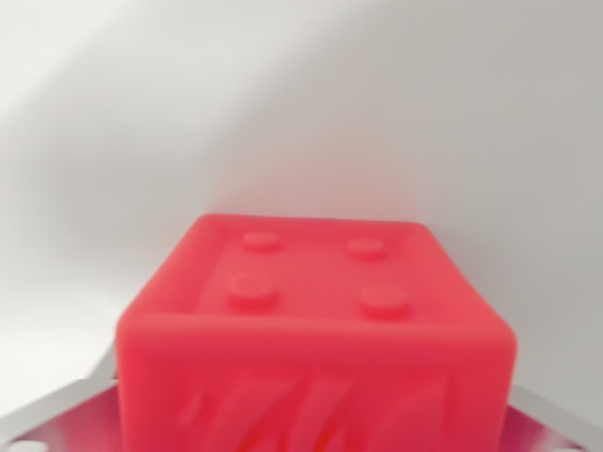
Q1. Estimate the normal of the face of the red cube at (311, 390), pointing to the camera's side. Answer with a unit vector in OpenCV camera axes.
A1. [0.00, 0.27, -0.96]

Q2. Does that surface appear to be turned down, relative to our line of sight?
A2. yep

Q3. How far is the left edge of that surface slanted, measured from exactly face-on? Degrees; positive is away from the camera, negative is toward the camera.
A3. -1

